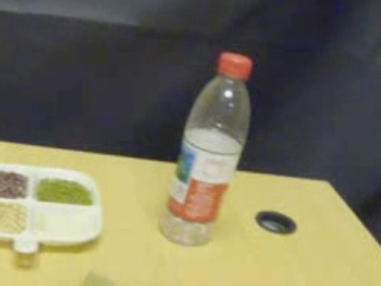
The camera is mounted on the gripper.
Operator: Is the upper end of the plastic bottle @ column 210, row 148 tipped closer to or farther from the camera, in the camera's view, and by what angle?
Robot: Closer to the camera by 16°
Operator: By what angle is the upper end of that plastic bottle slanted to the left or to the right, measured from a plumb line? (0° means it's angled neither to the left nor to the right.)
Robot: To the right by 1°
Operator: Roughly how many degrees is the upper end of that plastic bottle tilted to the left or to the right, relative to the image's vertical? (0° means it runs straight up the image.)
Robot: To the right by 18°
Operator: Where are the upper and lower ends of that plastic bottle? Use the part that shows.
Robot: column 238, row 54 and column 178, row 243
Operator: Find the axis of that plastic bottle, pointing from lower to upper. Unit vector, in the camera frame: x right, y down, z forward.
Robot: (0.25, -0.93, -0.25)
